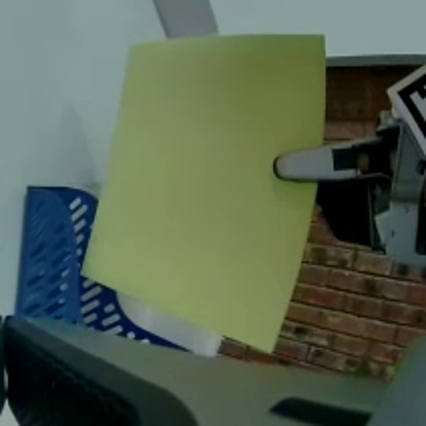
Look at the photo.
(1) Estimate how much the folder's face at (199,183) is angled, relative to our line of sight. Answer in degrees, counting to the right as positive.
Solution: -3
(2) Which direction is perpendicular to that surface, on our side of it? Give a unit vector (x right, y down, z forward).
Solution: (-0.01, 0.04, -1.00)
